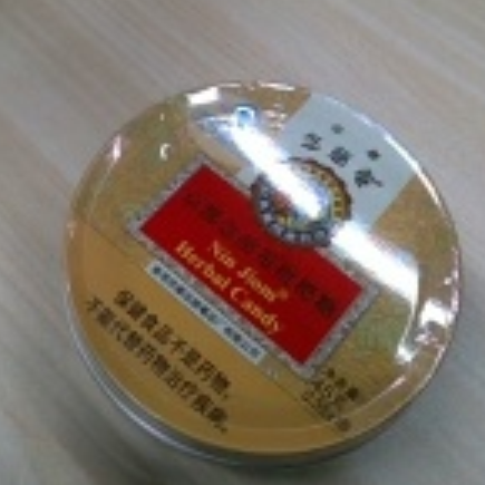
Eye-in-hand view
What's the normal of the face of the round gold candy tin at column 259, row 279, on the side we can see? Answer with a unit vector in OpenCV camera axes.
(0.11, -0.38, -0.92)
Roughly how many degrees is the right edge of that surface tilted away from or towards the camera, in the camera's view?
away from the camera by 8 deg
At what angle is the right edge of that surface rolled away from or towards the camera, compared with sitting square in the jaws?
0 deg
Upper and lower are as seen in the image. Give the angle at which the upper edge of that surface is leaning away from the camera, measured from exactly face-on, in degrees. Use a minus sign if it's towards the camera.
20
